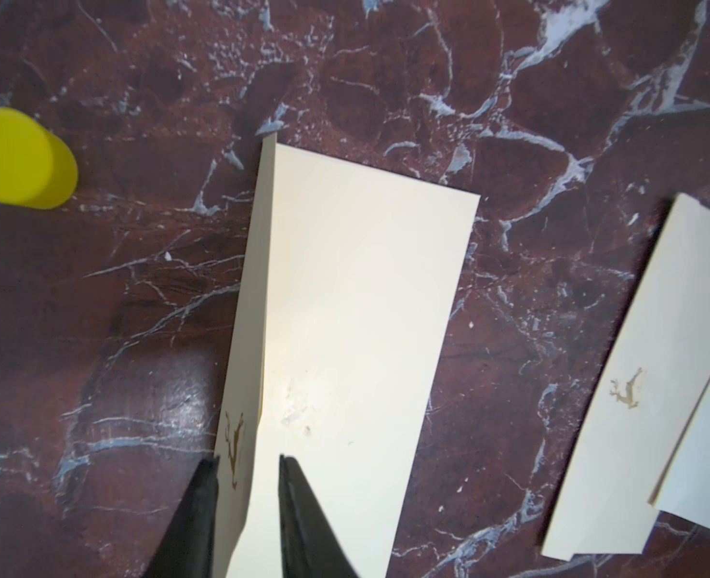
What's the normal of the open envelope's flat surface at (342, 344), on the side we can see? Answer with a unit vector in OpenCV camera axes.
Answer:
x=0.52, y=0.17, z=-0.84
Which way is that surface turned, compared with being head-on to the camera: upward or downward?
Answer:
down
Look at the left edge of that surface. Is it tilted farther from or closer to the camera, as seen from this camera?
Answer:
closer
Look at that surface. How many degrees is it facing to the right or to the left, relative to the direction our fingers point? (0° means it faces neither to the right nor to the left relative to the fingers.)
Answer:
right by 13°
